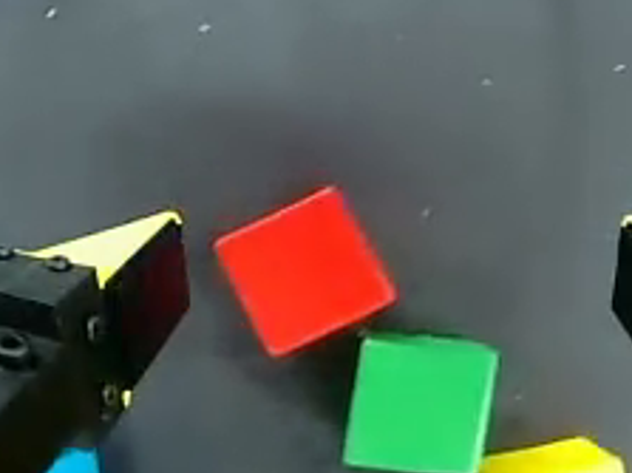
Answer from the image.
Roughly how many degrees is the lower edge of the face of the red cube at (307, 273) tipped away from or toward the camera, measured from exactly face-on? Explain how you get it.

Normal (right, down, forward): x=-0.11, y=-0.08, z=-0.99
Result: toward by 1 degree

